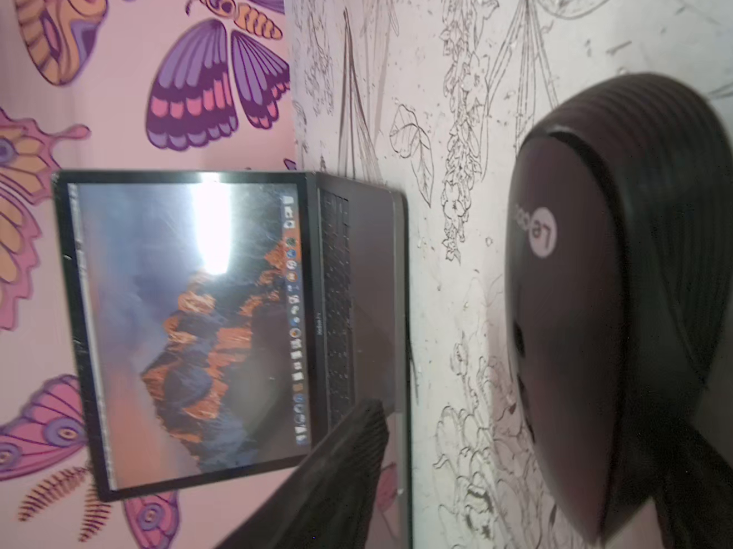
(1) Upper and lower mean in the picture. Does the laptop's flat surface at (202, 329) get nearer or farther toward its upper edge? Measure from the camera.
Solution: Nearer
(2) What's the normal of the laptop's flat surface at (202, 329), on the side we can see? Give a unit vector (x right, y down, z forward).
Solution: [-0.05, 0.29, -0.95]
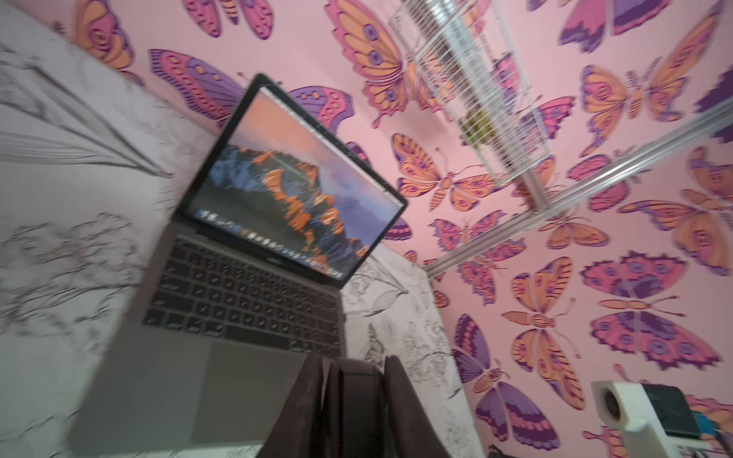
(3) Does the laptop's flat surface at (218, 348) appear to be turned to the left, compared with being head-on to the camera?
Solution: No
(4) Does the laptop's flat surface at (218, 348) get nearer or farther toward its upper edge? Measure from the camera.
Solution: Farther
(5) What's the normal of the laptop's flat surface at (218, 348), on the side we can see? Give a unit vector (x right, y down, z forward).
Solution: [0.74, -0.50, -0.45]
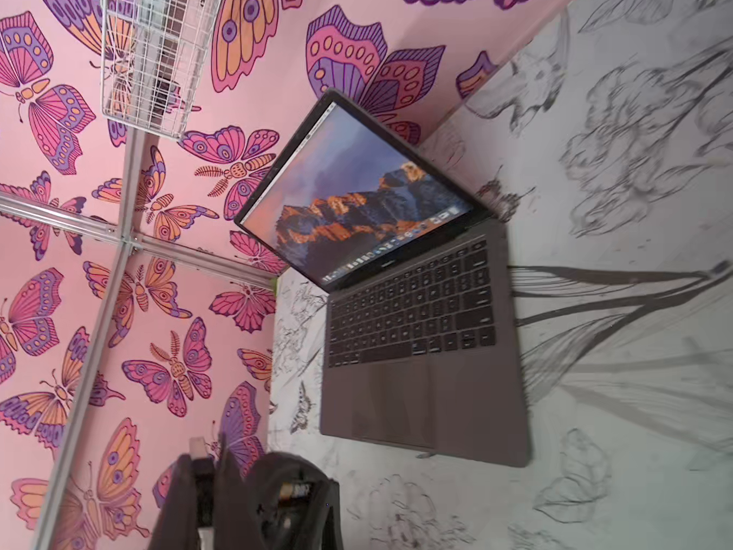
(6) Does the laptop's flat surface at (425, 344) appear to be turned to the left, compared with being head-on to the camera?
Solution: Yes
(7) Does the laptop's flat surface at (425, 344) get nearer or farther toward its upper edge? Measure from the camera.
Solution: Farther
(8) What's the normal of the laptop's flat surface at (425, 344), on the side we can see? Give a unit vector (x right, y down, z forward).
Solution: [-0.80, -0.24, -0.54]
